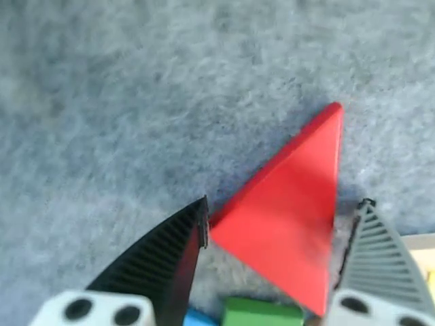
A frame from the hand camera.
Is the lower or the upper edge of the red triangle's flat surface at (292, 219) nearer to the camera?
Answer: upper
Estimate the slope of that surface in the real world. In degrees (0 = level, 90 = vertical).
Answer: 0°
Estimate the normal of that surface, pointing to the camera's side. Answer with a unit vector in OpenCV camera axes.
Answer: [-0.06, 0.42, -0.90]
